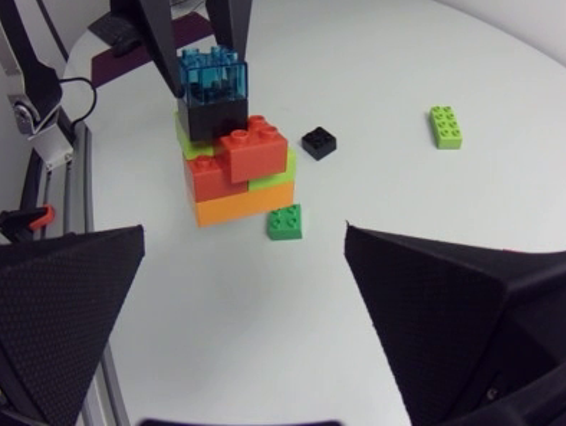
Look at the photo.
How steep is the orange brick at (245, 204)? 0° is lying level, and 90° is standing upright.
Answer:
14 deg
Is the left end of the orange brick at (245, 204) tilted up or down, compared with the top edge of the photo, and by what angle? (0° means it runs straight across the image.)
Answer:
12 deg down
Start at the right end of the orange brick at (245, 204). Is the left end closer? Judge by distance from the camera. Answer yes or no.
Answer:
yes
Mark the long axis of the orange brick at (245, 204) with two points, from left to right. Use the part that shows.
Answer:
(195, 215) and (295, 193)
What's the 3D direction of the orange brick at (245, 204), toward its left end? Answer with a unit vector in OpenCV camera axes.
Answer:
(-0.93, 0.22, -0.30)
